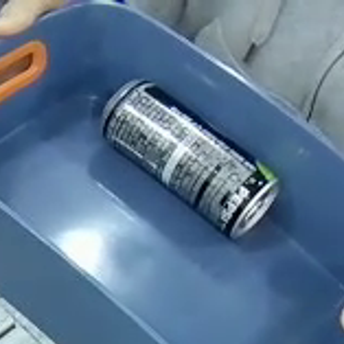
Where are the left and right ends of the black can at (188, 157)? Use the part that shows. (111, 100) and (263, 217)
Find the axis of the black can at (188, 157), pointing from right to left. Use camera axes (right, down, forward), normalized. (-0.75, -0.59, 0.28)
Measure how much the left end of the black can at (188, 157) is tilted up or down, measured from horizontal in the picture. 38° up
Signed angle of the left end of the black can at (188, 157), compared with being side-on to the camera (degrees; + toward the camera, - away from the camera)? -16
